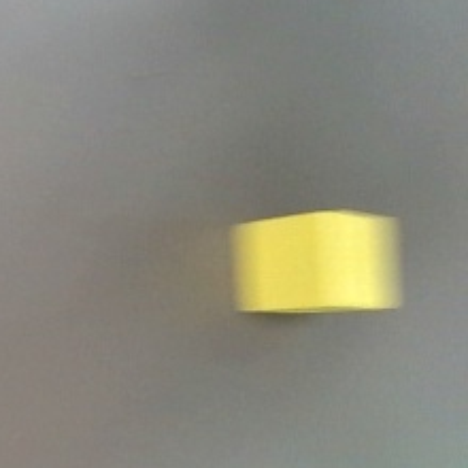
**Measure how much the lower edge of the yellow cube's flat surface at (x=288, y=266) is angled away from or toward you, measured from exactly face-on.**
5° toward

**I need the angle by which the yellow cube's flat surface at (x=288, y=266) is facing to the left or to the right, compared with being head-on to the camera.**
30° left

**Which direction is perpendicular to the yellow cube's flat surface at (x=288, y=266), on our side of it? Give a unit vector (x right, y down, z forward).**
(-0.55, -0.10, -0.83)

